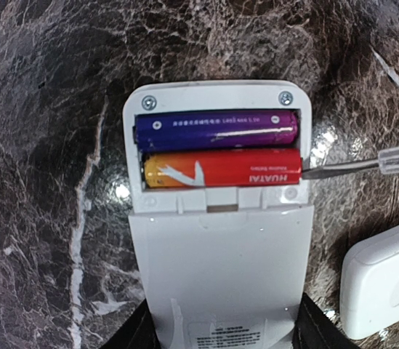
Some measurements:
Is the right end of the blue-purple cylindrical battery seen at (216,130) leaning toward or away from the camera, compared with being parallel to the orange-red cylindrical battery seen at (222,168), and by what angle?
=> away from the camera by 3 degrees
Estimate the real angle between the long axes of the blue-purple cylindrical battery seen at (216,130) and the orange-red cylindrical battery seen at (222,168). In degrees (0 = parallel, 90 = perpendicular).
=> 4 degrees
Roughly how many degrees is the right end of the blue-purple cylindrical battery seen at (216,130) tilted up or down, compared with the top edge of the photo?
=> up by 3 degrees
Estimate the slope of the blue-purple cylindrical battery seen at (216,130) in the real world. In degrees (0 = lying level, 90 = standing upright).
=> 2 degrees
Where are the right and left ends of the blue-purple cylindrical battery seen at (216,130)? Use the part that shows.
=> (297,127) and (134,136)
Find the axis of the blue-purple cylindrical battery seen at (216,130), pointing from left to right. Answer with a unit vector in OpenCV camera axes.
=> (1.00, -0.07, -0.02)
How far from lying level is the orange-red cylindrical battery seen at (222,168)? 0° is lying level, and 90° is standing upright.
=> 2 degrees
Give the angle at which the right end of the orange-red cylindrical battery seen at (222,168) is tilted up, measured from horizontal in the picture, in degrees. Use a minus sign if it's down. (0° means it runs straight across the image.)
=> 2
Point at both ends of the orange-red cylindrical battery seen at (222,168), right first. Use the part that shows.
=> (301,166) and (144,171)
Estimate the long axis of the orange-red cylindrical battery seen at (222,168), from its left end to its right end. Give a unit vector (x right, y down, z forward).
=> (1.00, -0.04, -0.07)
